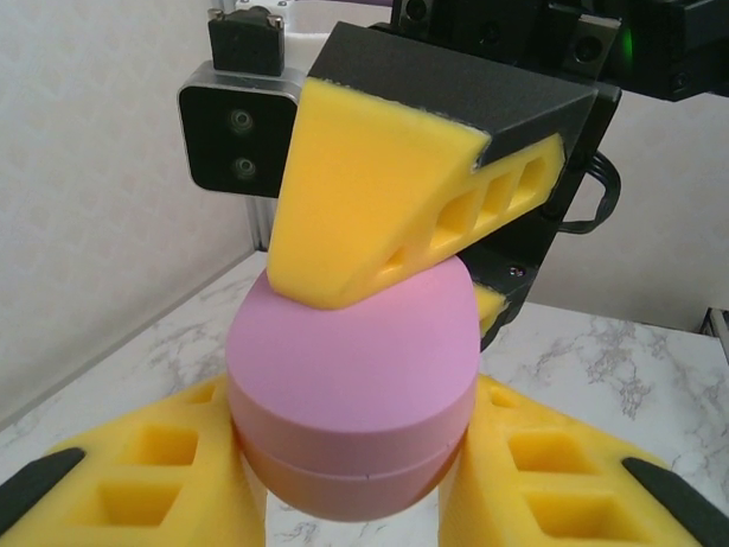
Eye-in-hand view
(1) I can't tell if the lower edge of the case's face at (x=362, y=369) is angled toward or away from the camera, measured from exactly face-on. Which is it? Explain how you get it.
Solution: Normal (right, down, forward): [-0.01, -0.80, -0.60]
Result: Toward the camera.
